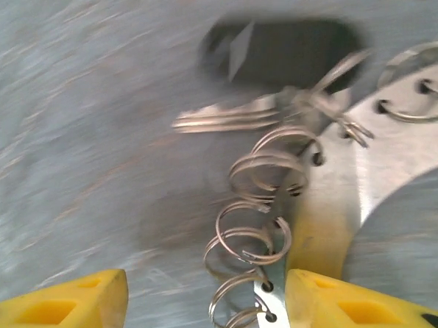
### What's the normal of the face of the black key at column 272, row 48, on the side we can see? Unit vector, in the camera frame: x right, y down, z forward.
(-0.14, 0.09, -0.99)

